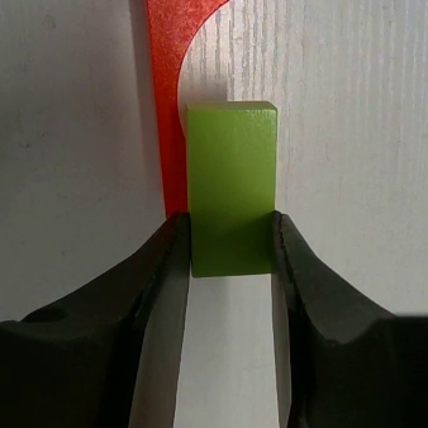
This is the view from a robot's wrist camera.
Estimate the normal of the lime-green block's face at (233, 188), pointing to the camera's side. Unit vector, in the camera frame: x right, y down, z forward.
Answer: x=0.04, y=0.35, z=-0.94
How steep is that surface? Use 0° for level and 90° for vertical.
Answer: 7 degrees.
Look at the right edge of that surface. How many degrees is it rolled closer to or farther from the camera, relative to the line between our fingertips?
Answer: 7 degrees farther.
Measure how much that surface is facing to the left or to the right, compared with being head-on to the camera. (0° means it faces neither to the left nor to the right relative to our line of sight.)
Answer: 5 degrees right.
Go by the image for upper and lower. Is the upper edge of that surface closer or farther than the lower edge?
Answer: Closer.
